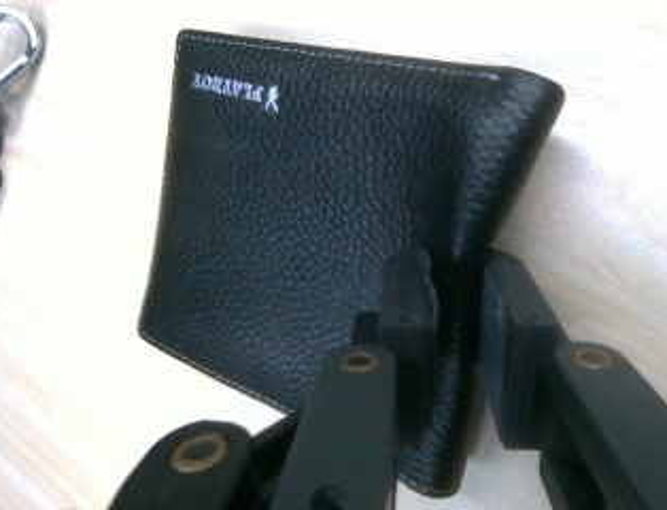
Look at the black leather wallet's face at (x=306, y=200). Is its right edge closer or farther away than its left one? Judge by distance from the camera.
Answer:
closer
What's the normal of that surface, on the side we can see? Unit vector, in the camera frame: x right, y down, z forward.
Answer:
x=-0.50, y=0.08, z=-0.86
